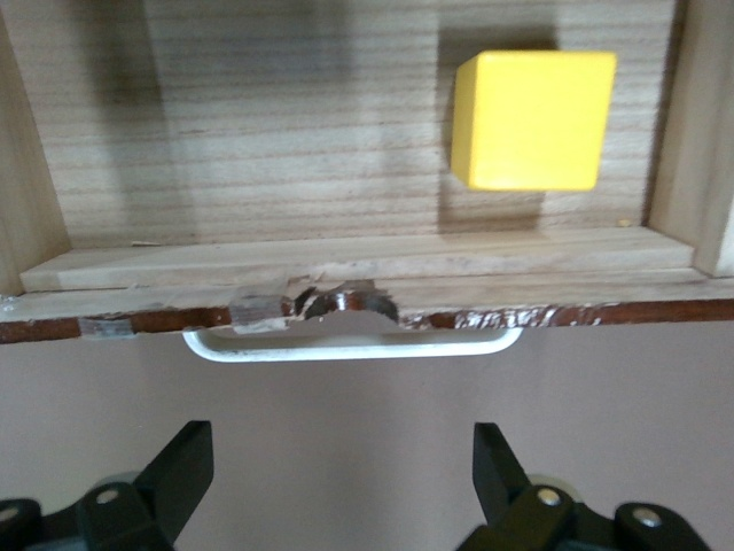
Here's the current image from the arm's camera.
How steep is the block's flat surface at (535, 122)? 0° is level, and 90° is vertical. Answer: 1°
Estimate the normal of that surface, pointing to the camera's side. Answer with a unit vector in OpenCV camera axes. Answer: (-0.04, 0.32, -0.95)
